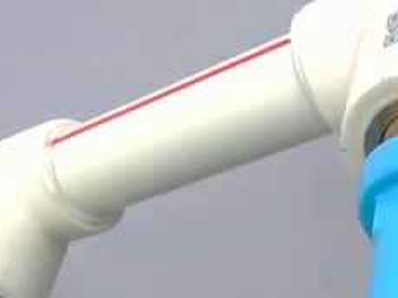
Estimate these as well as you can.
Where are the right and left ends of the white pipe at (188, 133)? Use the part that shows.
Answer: (310, 83) and (60, 187)
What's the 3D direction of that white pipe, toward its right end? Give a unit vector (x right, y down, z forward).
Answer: x=0.75, y=-0.33, z=-0.57
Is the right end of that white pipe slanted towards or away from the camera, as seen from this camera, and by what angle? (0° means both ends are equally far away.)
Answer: 36 degrees towards the camera
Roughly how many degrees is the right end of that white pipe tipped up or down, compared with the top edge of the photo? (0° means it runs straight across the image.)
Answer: 23 degrees up
